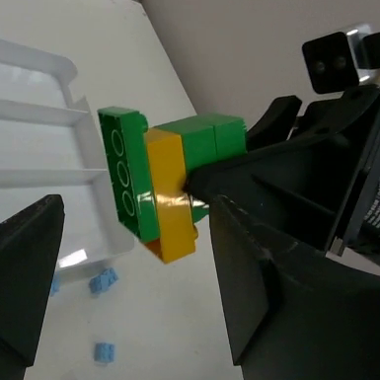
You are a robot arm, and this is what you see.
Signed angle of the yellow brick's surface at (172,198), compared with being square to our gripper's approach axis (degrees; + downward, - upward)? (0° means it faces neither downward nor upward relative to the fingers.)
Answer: -40
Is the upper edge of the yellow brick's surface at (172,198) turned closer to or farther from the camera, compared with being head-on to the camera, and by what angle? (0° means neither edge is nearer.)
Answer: 16° closer
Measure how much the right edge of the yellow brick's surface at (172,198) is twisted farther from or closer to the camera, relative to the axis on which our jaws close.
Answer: 22° farther
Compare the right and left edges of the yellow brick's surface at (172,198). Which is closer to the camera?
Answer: Left
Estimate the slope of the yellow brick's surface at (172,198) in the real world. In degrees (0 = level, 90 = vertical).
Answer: 47°
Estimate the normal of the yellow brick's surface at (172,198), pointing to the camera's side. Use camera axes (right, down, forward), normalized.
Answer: (0.46, 0.24, -0.86)
